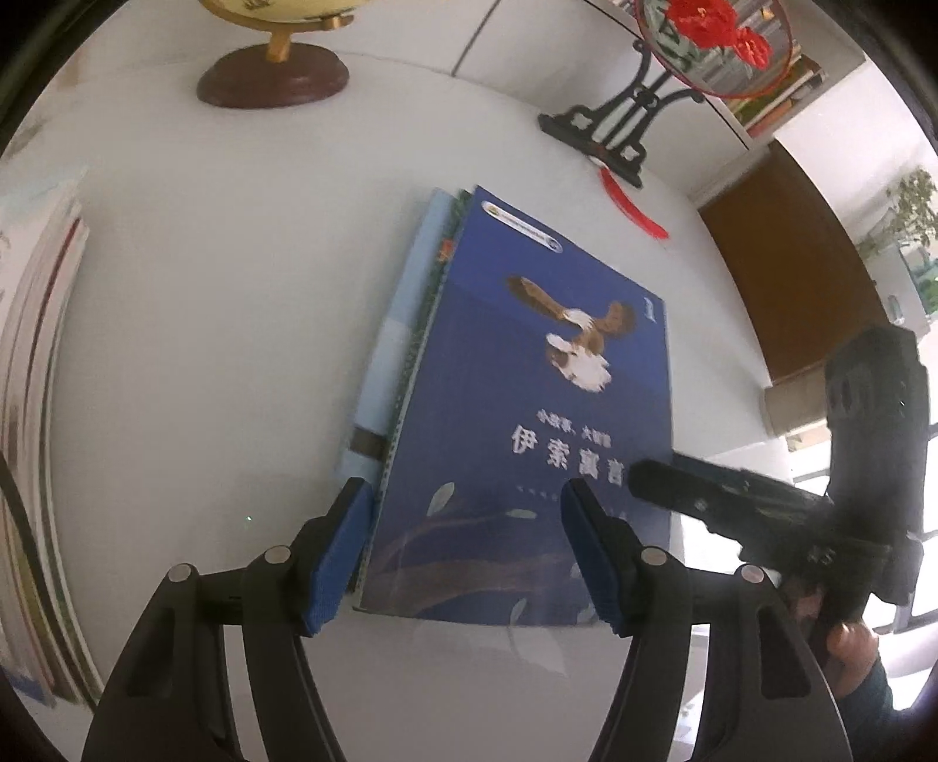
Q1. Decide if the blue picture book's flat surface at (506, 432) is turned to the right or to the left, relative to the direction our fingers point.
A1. Right.

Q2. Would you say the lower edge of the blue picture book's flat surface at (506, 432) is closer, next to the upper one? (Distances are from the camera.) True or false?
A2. True.

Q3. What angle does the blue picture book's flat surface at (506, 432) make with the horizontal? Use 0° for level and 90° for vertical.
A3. 0 deg.

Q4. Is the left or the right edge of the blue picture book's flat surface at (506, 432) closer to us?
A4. Left.

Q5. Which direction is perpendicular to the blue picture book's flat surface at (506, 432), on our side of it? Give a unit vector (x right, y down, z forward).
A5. [0.42, -0.35, -0.83]

